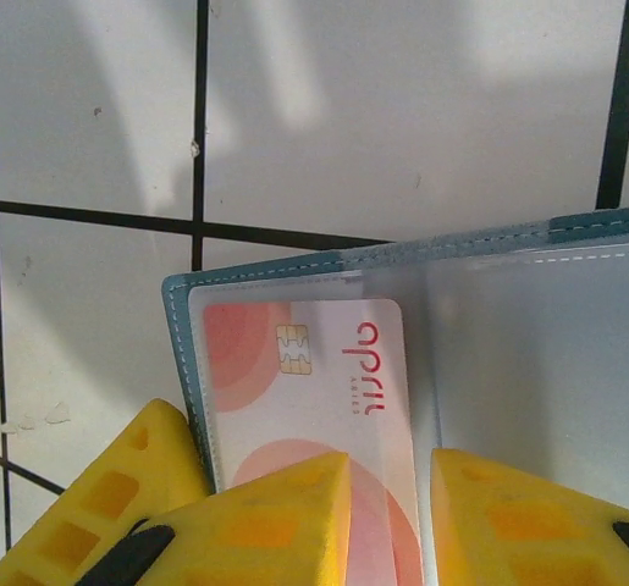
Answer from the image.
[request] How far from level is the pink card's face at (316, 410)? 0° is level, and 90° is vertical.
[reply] 0°.
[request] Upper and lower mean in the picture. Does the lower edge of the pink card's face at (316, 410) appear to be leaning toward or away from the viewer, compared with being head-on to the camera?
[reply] Away.
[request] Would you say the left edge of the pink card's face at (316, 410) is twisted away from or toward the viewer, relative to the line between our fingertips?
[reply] Away.
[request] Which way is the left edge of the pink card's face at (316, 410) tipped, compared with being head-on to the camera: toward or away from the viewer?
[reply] Away.
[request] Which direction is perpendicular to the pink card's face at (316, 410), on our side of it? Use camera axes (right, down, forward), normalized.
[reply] x=-0.54, y=0.10, z=-0.83
